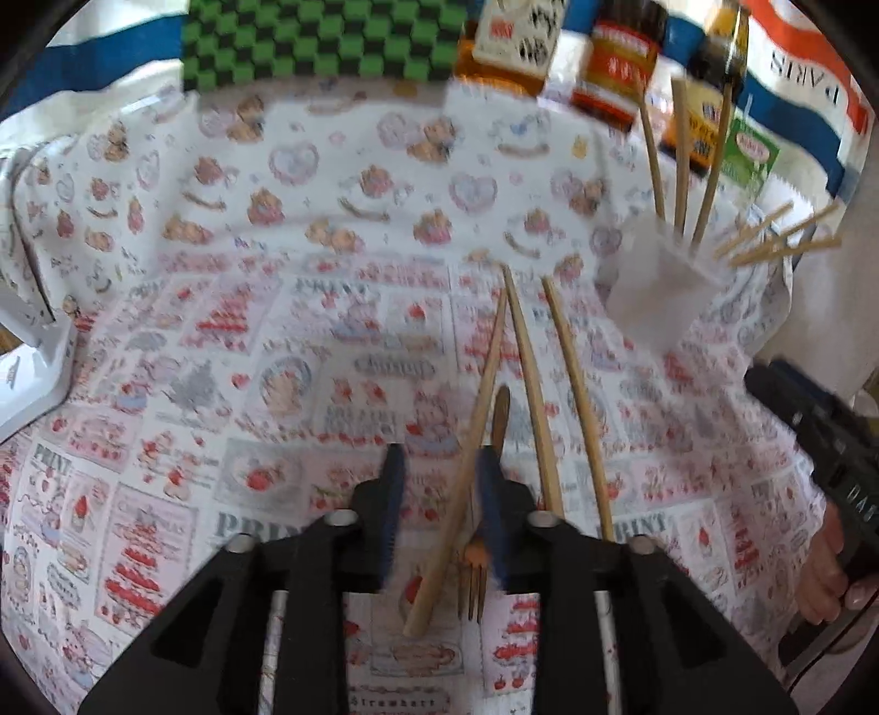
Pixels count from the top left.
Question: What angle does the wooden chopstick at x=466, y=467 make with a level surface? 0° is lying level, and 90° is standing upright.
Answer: 2 degrees

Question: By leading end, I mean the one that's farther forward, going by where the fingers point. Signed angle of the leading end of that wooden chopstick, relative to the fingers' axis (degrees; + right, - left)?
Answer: 19

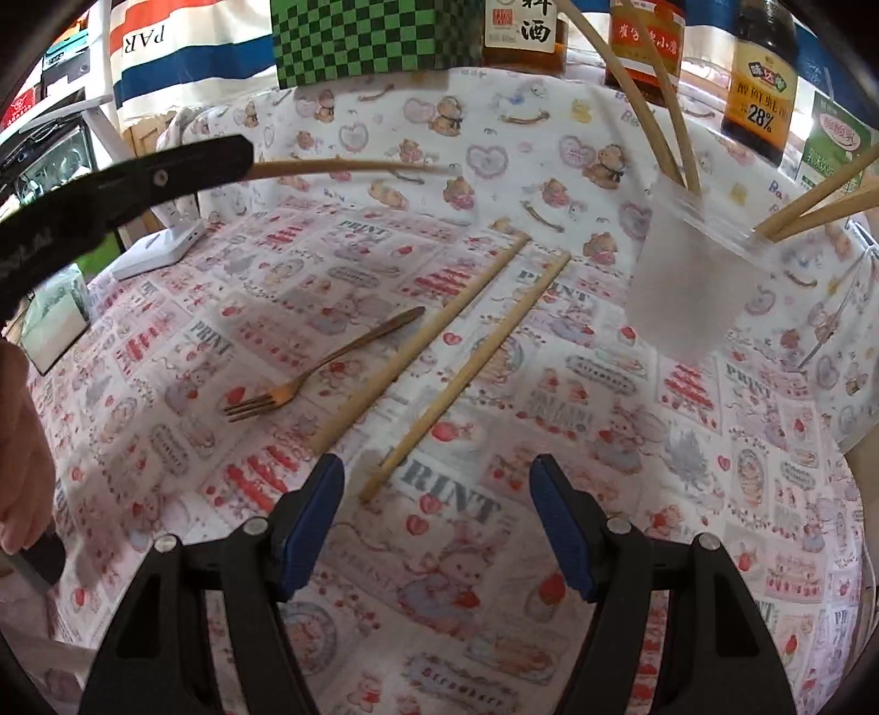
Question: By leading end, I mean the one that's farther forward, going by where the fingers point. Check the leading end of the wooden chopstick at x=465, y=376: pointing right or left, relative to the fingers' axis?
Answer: right

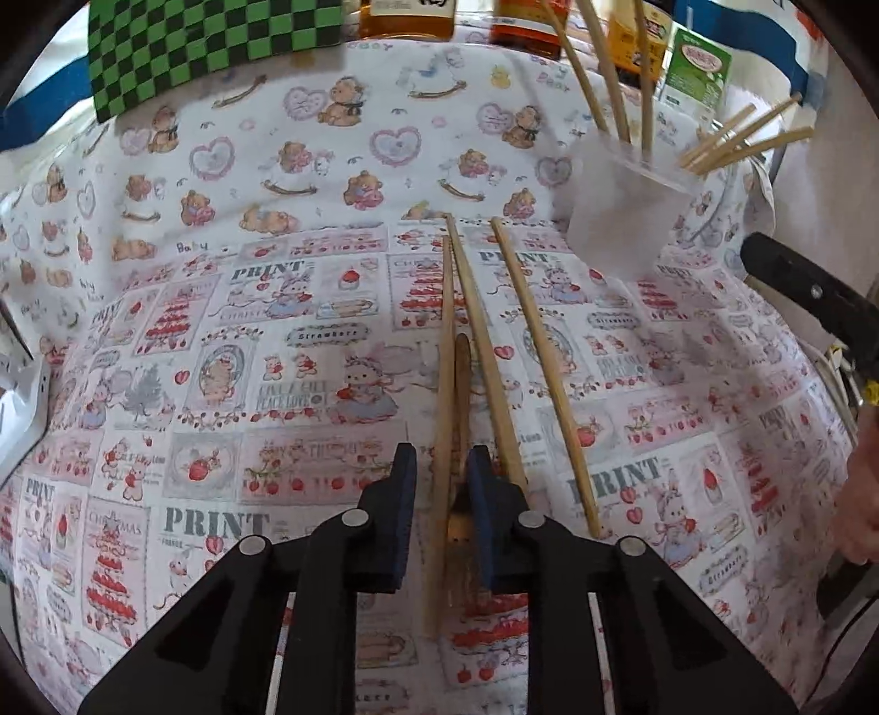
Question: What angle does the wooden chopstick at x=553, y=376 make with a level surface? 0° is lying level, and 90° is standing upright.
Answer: 0 degrees

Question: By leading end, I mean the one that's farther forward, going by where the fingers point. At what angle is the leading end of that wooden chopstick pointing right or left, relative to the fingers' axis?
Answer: 5 degrees left

